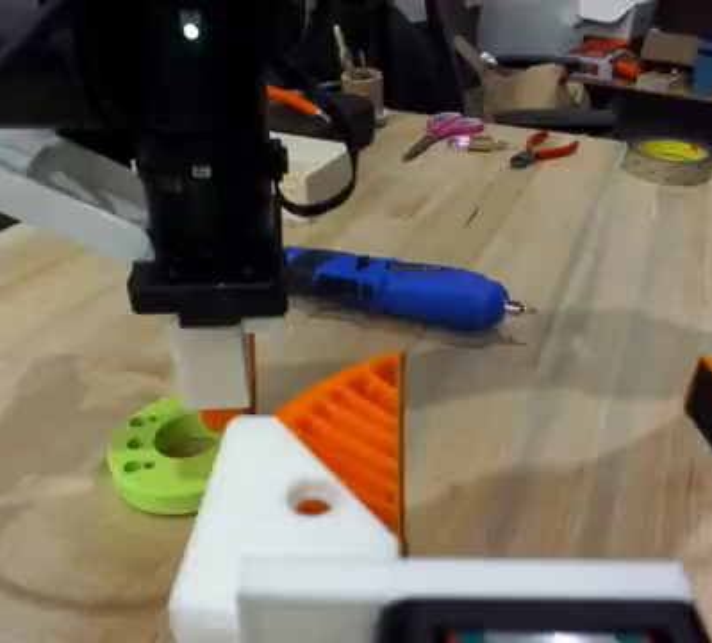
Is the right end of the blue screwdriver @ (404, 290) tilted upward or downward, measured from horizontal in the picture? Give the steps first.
Ends: right (526, 313); left (282, 267)
Result: Down

